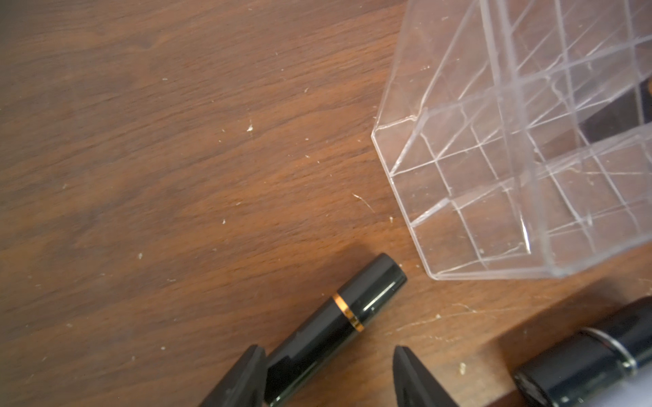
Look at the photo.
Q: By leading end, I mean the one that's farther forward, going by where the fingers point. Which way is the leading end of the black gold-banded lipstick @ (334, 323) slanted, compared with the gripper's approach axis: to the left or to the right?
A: right
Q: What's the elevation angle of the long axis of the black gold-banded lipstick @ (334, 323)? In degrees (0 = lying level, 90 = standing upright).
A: 3 degrees
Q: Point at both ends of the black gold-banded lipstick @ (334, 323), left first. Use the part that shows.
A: (261, 394) and (395, 263)
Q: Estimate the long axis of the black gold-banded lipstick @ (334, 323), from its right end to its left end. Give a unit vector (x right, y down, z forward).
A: x=-0.77, y=0.59, z=-0.25
